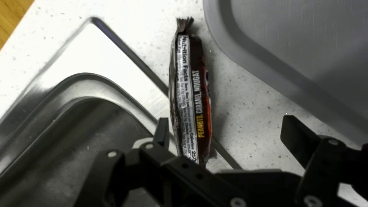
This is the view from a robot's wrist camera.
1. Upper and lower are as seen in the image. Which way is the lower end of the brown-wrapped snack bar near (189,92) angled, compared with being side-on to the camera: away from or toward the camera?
Away
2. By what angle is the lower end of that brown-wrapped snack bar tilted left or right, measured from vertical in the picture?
4° right
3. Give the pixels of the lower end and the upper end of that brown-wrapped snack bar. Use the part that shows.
(194,165) and (184,18)
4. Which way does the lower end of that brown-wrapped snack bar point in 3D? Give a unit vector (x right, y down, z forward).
[0.08, 0.93, 0.37]
